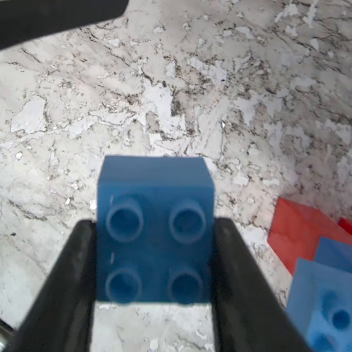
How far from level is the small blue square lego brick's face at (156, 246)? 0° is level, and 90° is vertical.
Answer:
4°
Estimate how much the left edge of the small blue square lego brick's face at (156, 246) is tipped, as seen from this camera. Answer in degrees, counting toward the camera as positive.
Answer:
4
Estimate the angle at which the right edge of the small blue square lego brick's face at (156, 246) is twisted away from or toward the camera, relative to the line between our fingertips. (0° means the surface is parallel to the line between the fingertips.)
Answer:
Away by 2°
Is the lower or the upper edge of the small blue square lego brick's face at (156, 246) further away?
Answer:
Lower
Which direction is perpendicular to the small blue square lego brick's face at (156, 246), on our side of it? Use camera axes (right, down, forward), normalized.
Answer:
(0.12, 0.35, -0.93)
